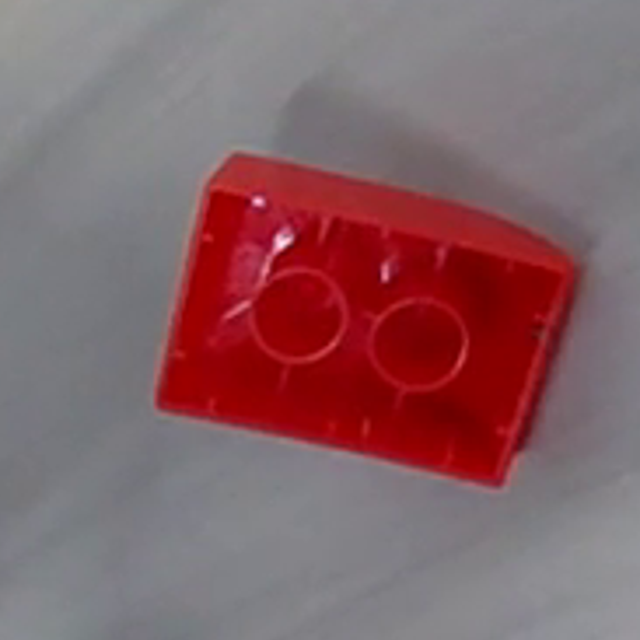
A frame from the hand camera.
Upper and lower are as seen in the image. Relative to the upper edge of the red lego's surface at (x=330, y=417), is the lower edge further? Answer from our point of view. Yes
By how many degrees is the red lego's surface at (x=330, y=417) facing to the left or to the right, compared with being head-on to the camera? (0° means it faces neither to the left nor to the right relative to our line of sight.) 5° left
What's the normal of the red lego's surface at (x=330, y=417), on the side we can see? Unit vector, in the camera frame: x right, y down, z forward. (-0.09, 0.21, -0.97)
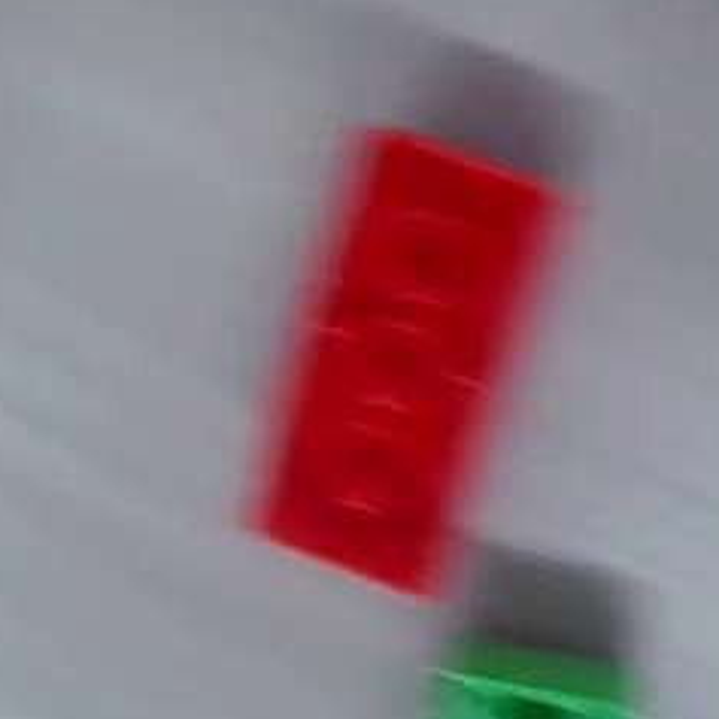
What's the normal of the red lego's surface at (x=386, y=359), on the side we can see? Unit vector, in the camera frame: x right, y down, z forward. (-0.23, 0.11, -0.97)
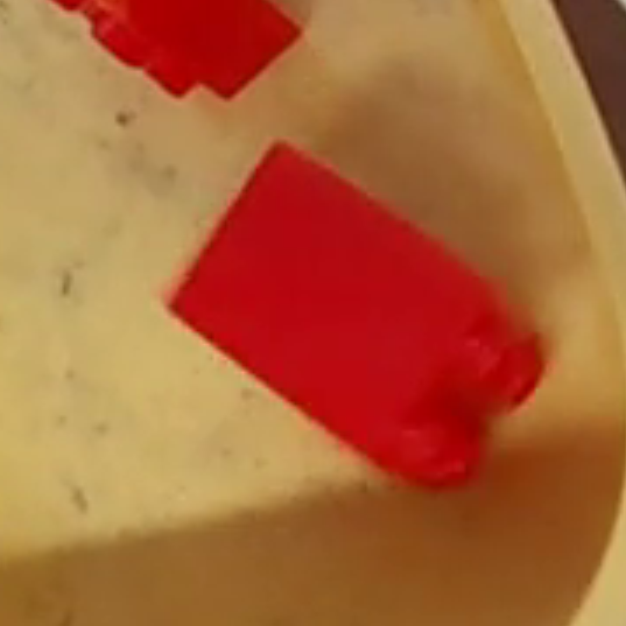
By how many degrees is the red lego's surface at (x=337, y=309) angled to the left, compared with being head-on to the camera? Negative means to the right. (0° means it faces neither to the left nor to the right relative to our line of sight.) 18
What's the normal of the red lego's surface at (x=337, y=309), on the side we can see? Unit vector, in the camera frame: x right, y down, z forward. (-0.32, -0.18, -0.93)
